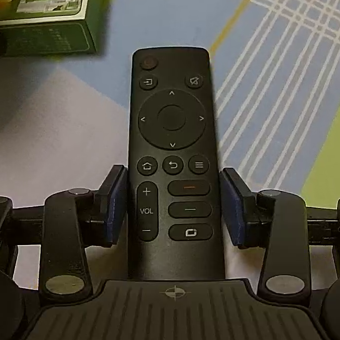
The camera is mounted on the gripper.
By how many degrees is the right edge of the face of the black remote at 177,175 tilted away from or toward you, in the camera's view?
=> 1 degree toward
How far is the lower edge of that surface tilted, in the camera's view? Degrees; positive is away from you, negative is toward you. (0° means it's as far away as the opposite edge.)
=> -18
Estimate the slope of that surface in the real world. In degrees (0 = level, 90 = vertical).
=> 4 degrees
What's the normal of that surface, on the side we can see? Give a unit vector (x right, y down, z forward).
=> (-0.03, -0.32, -0.95)
